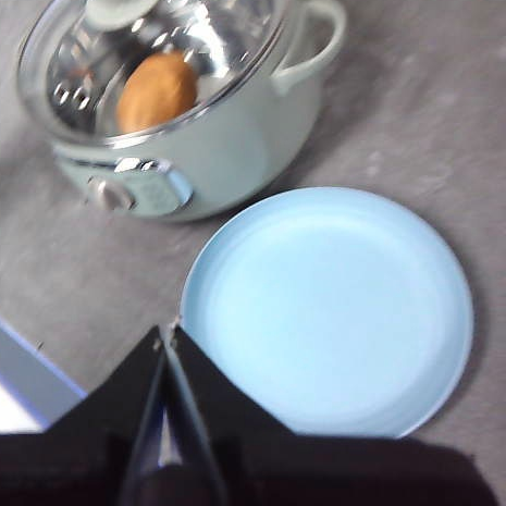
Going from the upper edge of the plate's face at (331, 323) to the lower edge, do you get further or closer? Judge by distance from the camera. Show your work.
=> Normal (right, down, forward): [-0.23, -0.40, -0.88]
Result: closer
